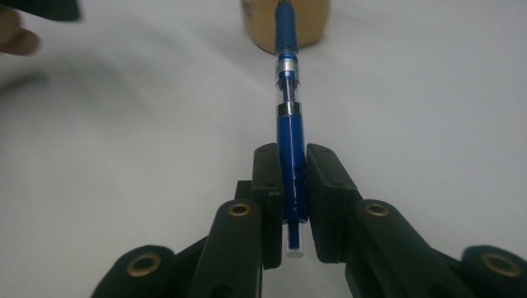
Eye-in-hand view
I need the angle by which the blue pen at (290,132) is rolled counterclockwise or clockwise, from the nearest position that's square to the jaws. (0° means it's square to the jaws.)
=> 1° counterclockwise
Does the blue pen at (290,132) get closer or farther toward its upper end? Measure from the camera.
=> farther
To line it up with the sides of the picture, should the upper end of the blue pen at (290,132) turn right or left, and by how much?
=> turn it 3° right
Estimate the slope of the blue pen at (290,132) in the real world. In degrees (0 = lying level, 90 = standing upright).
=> 18°
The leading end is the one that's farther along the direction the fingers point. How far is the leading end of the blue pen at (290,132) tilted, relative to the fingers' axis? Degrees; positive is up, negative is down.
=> 51
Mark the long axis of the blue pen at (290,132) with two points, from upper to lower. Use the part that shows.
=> (283,1) and (297,256)
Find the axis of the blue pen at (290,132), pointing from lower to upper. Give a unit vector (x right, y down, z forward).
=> x=-0.01, y=-0.93, z=0.36
